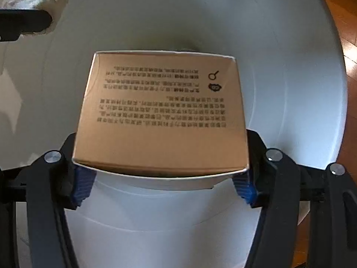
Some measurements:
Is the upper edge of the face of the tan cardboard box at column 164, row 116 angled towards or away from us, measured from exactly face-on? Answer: away
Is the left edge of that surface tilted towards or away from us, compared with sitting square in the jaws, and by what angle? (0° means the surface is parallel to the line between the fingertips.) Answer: 0 degrees
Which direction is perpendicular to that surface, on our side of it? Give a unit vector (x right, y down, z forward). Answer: (0.05, -0.23, -0.97)
